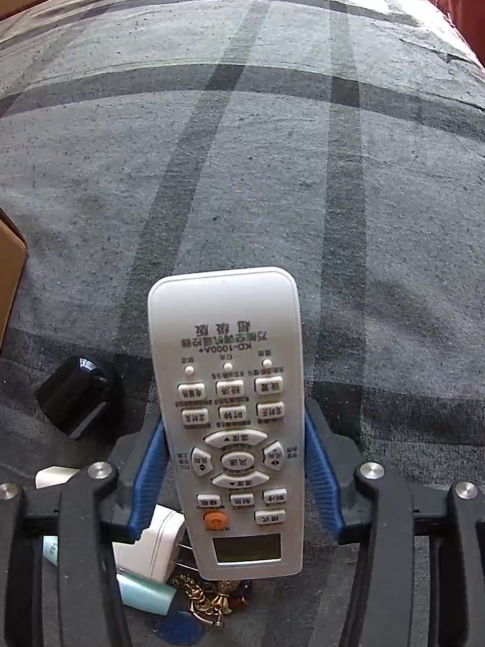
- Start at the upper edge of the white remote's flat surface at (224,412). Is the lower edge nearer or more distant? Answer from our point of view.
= More distant
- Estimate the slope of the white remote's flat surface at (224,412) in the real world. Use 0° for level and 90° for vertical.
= 24°
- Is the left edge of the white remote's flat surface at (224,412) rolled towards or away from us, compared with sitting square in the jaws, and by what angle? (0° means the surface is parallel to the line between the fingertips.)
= 0°
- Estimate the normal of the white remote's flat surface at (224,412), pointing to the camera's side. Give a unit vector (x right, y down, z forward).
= (0.01, 0.13, -0.99)
